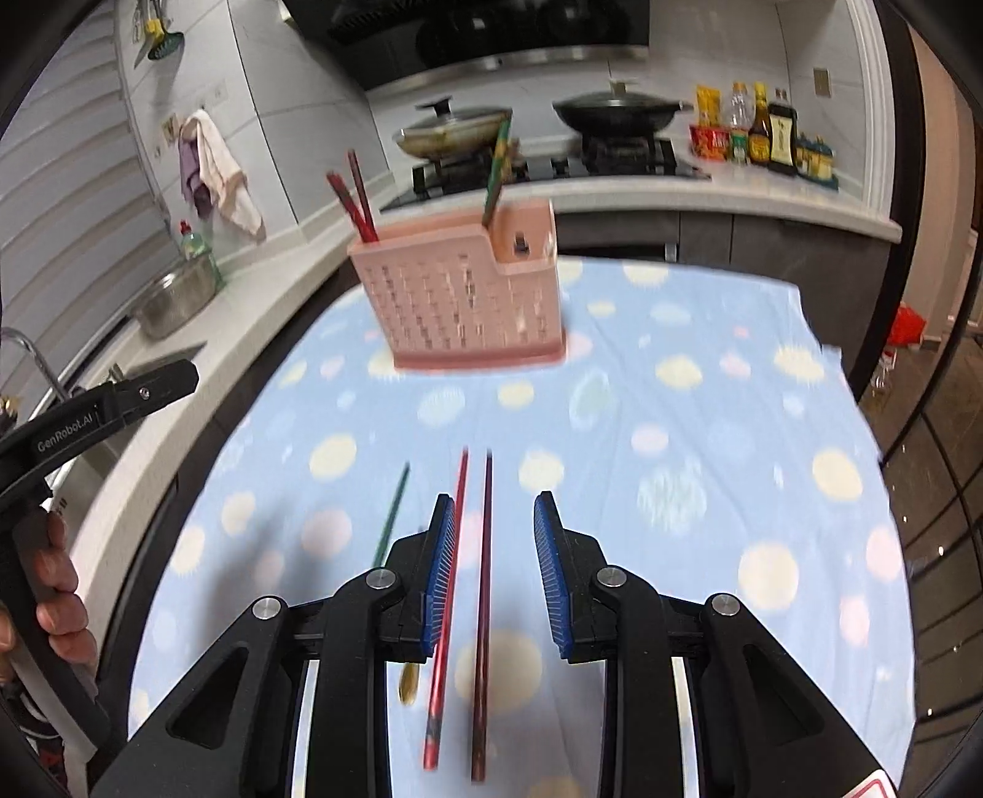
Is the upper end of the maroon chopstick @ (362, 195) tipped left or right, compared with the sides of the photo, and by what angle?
15° left
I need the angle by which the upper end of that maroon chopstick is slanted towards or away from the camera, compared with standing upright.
25° away from the camera
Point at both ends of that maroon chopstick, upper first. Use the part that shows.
(350, 149) and (374, 241)
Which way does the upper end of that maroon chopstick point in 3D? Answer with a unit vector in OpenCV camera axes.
[-0.26, -0.92, -0.31]
